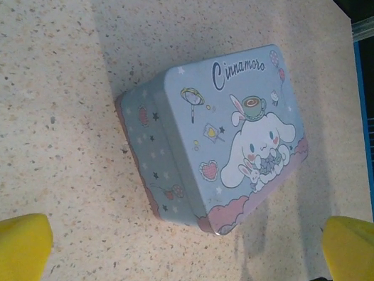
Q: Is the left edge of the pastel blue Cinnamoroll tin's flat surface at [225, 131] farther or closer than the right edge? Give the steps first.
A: Normal (right, down, forward): x=0.66, y=-0.10, z=-0.75
Result: Closer.
